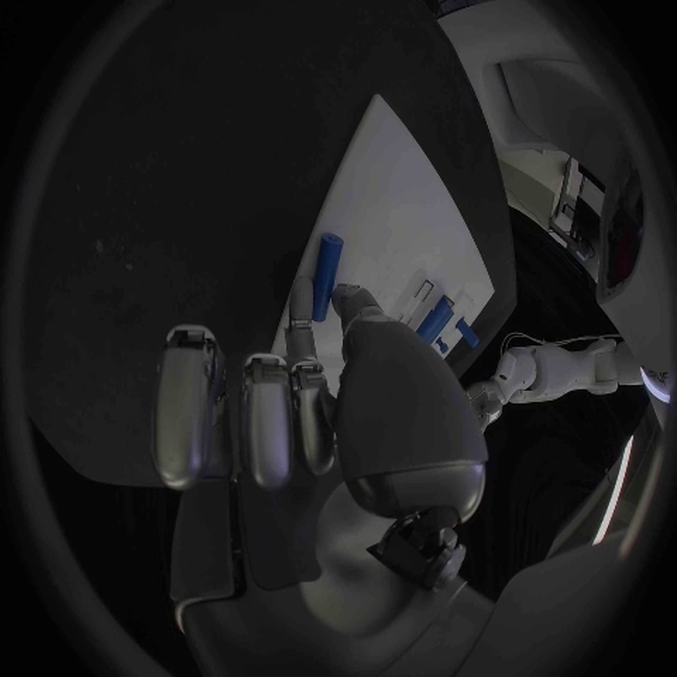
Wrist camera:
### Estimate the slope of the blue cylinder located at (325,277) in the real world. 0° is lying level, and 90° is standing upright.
5 degrees

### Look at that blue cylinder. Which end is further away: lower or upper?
lower

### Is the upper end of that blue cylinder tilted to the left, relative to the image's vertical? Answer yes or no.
no

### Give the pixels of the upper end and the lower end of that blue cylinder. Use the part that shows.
(332,233) and (317,321)

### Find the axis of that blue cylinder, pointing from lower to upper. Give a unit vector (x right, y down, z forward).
x=0.23, y=-0.79, z=-0.57

